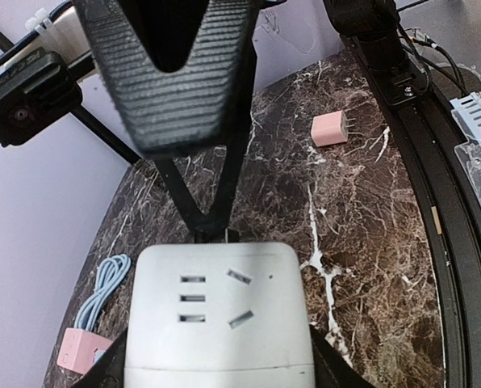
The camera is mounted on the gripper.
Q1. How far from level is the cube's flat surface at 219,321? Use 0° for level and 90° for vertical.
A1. 37°

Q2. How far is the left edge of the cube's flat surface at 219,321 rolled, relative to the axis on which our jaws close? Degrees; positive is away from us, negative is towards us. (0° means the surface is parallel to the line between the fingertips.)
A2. 0

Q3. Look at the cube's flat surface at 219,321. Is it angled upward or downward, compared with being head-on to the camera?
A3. upward

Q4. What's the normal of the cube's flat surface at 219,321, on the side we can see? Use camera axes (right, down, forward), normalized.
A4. [0.04, -0.63, -0.77]

